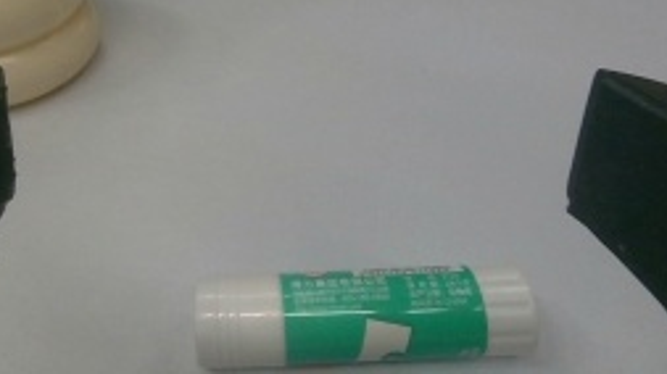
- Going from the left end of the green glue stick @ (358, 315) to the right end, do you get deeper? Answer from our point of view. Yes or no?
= Yes.
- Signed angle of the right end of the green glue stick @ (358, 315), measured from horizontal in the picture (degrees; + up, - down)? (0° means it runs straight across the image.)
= 1
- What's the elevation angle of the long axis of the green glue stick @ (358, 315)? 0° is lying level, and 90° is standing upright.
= 0 degrees.
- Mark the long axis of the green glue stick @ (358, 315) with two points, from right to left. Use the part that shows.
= (536, 311) and (196, 319)
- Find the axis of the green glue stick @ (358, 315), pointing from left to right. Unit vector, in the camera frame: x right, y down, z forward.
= (0.99, -0.05, 0.11)
